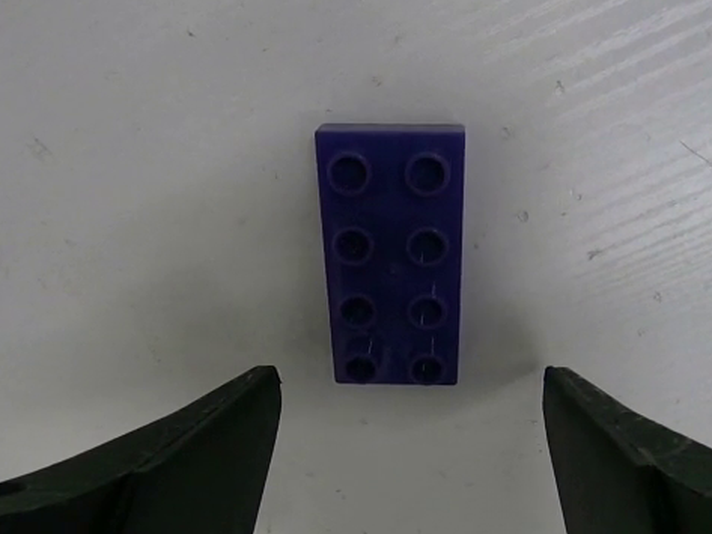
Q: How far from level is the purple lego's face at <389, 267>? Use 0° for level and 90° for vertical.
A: 1°.
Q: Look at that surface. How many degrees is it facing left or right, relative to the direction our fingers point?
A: 1° left.
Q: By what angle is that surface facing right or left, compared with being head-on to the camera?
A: 5° left.
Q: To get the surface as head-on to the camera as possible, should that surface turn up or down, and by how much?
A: Turn it 23° up.
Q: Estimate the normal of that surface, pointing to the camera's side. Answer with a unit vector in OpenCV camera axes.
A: x=-0.12, y=0.40, z=-0.91
